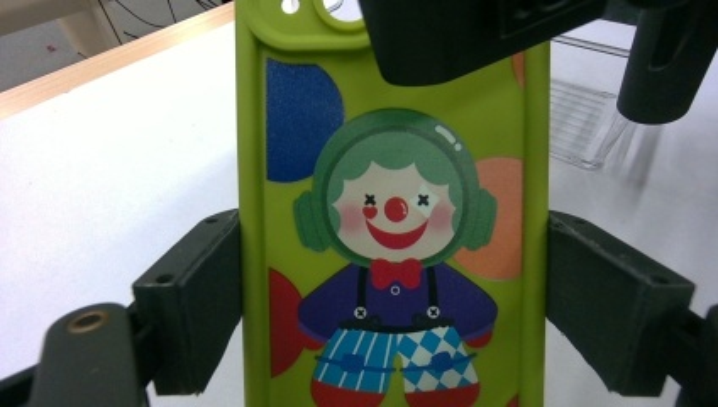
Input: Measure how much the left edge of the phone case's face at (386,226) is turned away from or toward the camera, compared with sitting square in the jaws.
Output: 1 deg away
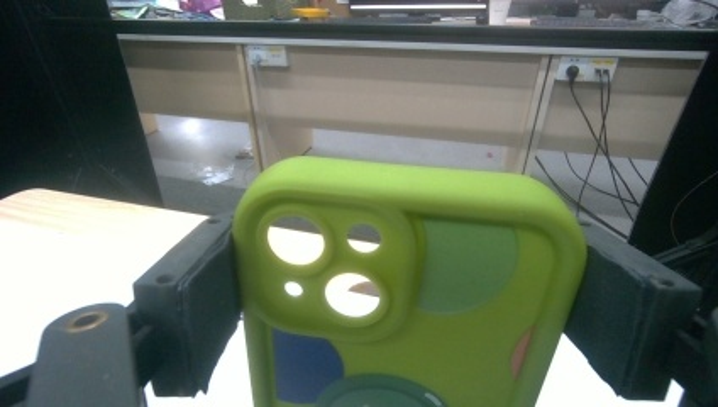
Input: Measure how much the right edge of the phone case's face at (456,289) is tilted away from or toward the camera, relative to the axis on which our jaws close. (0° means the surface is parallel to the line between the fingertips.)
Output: 6 deg toward
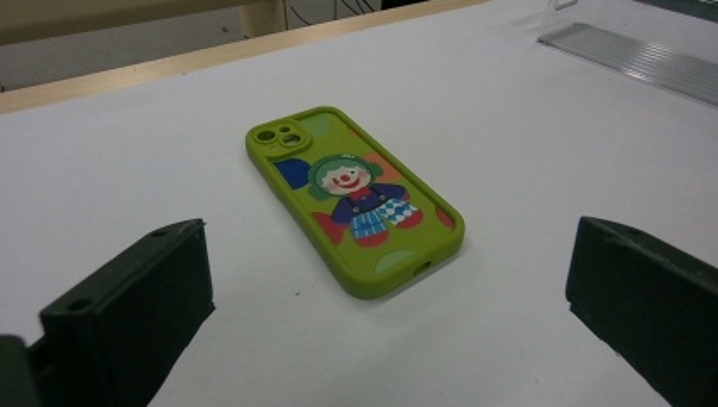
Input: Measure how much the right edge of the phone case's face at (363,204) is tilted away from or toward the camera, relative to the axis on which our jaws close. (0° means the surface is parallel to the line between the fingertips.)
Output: 1 deg away
